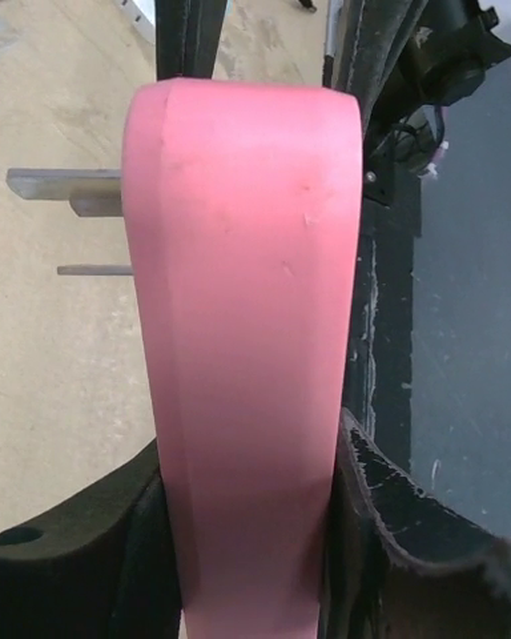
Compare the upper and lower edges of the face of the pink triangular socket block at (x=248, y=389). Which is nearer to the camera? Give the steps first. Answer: Normal (right, down, forward): (0.01, 0.52, -0.86)
Result: upper
